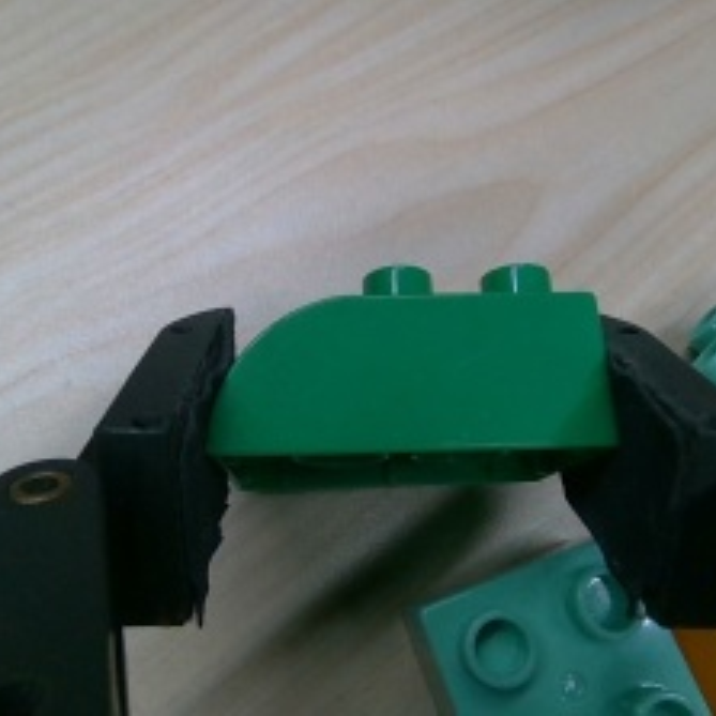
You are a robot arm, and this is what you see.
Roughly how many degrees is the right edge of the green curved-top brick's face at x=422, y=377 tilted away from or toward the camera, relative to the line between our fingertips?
3° toward
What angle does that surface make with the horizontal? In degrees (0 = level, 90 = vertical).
5°
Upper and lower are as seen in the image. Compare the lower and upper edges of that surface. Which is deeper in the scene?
Upper
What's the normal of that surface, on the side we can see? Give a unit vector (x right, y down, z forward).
[-0.02, -0.33, -0.94]
